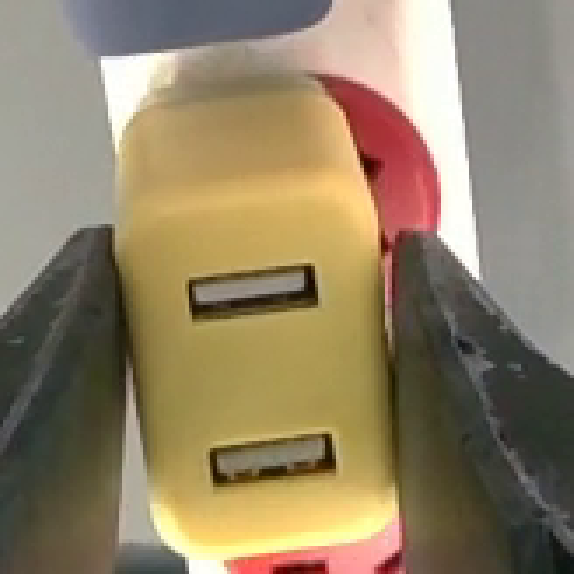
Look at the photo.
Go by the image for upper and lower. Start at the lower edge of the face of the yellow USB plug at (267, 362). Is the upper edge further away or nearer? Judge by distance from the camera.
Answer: nearer
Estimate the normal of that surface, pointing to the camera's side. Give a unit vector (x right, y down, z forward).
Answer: (0.04, 0.28, -0.96)
